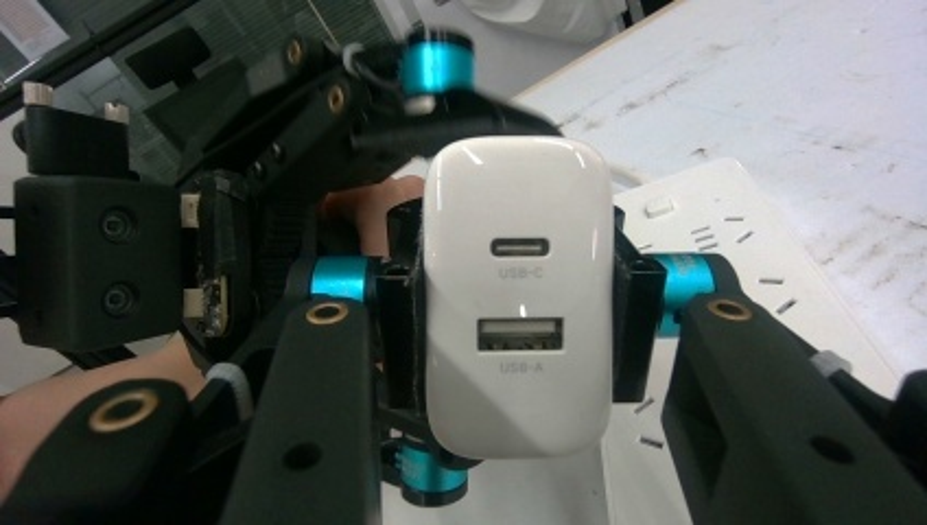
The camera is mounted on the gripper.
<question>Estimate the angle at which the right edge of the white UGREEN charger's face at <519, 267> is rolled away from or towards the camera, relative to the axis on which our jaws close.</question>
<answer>1 degree towards</answer>
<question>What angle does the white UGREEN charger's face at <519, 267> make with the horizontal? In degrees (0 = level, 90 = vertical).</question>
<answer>61 degrees</answer>
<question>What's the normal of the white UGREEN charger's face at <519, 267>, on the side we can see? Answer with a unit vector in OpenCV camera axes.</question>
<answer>(-0.01, 0.03, -1.00)</answer>
